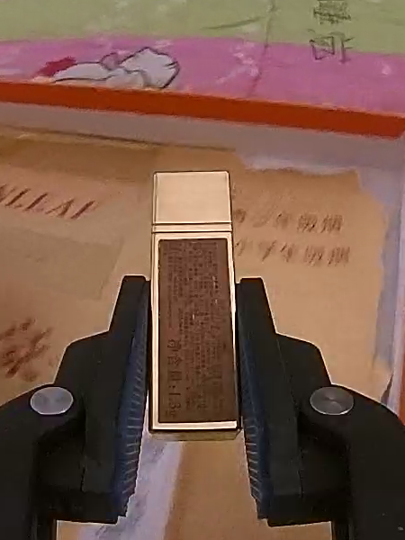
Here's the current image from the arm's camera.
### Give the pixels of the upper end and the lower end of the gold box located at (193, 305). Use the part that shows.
(193, 171) and (192, 439)

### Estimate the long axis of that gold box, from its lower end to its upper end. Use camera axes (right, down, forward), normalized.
(-0.01, -0.88, 0.47)

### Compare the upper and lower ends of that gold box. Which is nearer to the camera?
The lower end.

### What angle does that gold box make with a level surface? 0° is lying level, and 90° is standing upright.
1 deg.

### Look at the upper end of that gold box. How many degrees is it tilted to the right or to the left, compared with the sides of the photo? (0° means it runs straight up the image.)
0 deg.

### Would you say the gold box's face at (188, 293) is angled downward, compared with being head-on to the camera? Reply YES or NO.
NO

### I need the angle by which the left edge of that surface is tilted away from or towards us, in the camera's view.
Away from us by 4 deg.

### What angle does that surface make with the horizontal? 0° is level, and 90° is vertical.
4 deg.

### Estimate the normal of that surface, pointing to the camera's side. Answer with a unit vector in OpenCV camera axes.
(-0.04, -0.47, -0.88)

